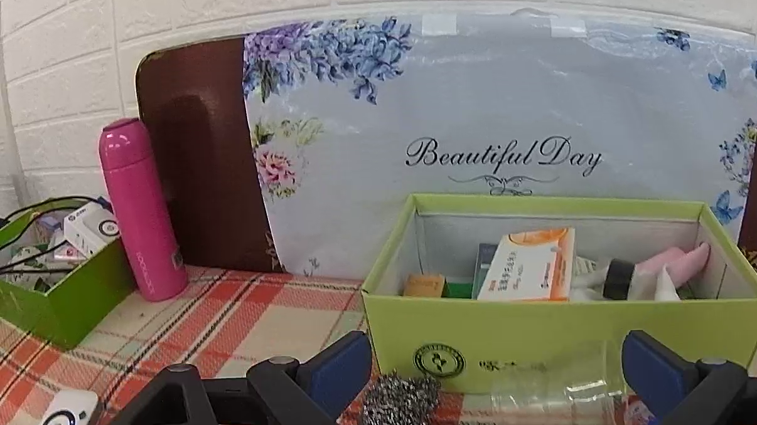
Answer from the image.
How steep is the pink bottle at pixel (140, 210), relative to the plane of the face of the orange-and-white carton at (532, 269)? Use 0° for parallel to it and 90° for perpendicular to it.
82 degrees
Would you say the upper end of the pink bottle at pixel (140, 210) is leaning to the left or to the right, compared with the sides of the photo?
To the left
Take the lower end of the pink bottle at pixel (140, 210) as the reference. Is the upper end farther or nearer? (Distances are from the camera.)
Nearer
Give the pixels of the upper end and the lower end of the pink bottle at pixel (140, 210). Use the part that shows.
(117, 120) and (171, 298)
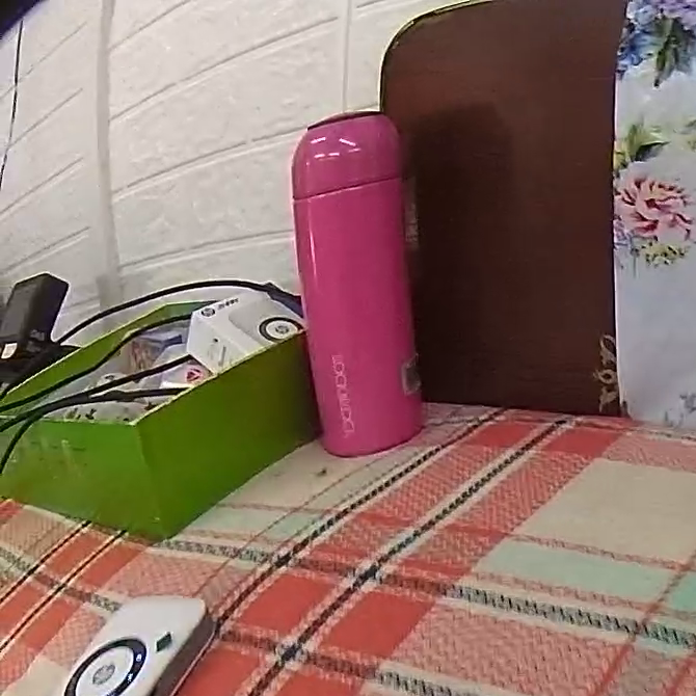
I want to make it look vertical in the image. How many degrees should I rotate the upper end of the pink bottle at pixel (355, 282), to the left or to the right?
Turn it 6 degrees to the right
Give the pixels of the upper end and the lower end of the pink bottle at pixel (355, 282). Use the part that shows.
(344, 115) and (381, 449)
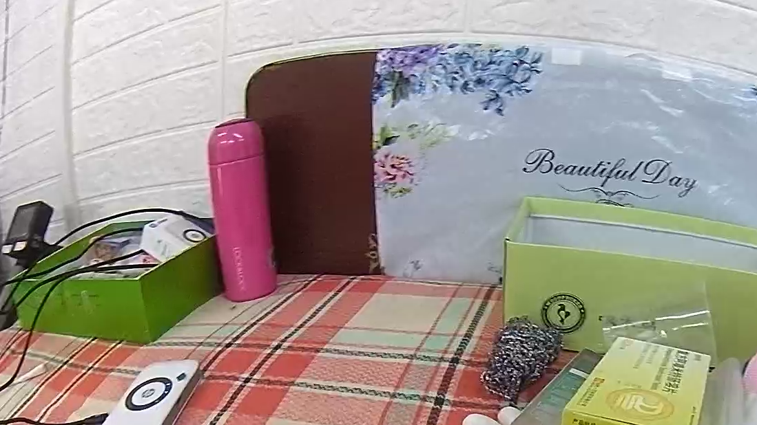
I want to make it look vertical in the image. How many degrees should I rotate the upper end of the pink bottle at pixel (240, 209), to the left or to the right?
Turn it 6 degrees to the right
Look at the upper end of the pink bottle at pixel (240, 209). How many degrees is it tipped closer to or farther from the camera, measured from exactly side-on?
8 degrees closer to the camera
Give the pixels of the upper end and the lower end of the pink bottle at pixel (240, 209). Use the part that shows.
(235, 119) and (253, 299)
